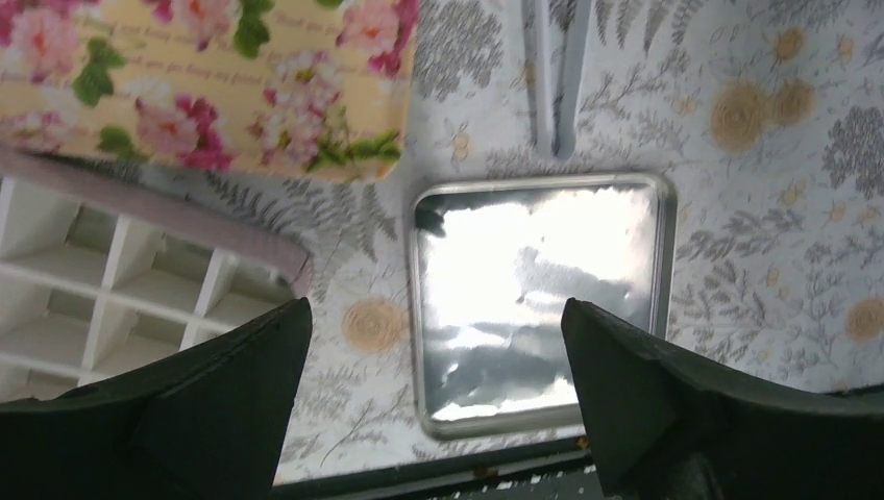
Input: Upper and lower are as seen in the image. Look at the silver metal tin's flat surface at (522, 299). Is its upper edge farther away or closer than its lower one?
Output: closer
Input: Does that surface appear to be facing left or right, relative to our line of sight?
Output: right
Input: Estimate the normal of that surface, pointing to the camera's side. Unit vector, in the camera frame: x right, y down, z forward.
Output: x=0.15, y=0.24, z=-0.96
